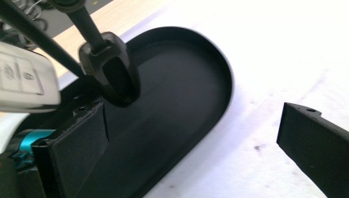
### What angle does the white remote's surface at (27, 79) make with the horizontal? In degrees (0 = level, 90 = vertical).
76 degrees

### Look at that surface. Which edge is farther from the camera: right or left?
Right

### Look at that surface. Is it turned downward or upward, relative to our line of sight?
Up

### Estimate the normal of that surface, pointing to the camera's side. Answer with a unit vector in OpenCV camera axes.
[0.92, -0.36, -0.15]

